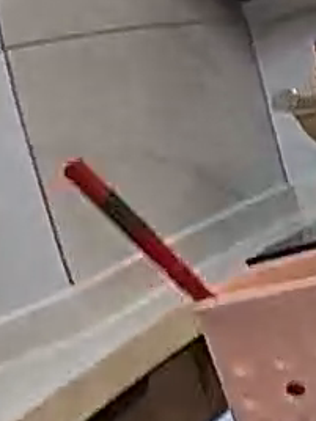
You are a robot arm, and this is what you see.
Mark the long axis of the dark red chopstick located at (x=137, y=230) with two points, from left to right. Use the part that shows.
(x=67, y=161) and (x=207, y=300)

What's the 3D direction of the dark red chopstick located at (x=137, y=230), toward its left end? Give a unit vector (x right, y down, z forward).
(-0.69, -0.72, -0.05)

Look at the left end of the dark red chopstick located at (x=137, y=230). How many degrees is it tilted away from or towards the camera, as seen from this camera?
Towards by 3 degrees.

